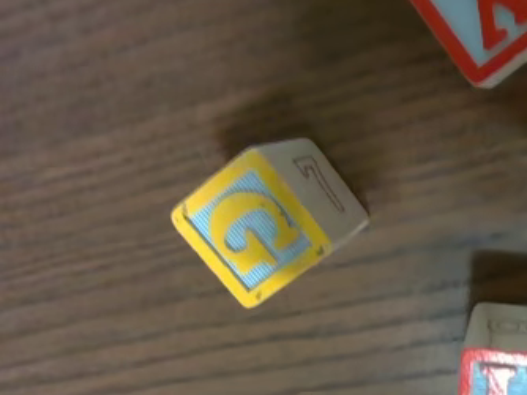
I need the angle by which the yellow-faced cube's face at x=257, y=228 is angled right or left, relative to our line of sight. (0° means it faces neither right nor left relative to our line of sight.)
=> 29° left
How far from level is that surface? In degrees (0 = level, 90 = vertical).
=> 0°
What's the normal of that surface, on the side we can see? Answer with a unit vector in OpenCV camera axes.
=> (-0.46, 0.19, -0.87)
